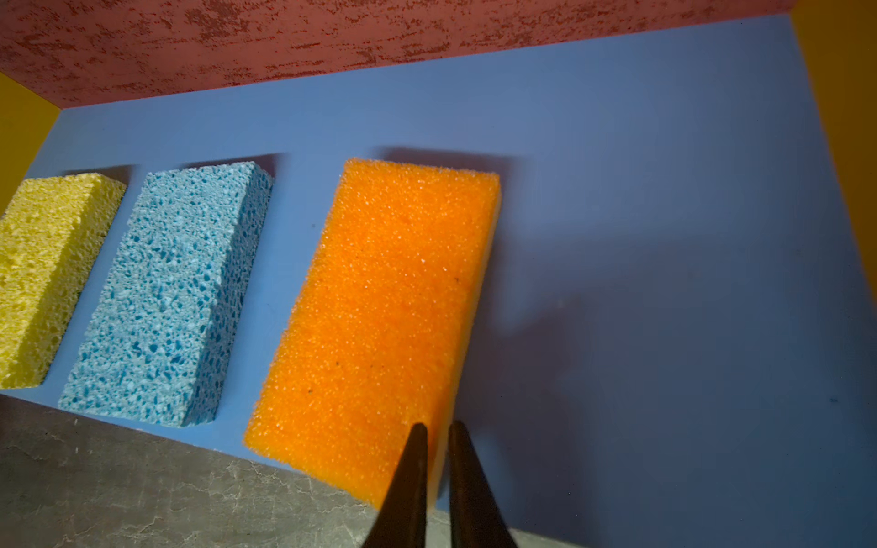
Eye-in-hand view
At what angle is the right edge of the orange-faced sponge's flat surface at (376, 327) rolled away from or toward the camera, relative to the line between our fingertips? 13 degrees toward.
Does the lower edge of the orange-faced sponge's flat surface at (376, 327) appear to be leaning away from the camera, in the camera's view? No.
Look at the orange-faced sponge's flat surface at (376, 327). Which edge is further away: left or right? Left.
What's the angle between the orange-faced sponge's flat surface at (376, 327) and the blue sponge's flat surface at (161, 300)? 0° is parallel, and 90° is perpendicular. 2 degrees.
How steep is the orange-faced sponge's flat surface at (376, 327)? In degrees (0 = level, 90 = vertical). 1 degree.
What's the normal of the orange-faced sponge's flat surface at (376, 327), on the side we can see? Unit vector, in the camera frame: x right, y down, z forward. x=-0.19, y=-0.31, z=-0.93
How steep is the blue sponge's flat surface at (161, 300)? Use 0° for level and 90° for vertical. 1 degree.
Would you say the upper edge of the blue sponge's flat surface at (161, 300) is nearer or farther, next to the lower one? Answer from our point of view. Farther.
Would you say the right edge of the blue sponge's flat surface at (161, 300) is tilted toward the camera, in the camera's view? Yes.
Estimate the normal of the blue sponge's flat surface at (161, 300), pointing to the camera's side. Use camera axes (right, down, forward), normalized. x=-0.22, y=-0.29, z=-0.93
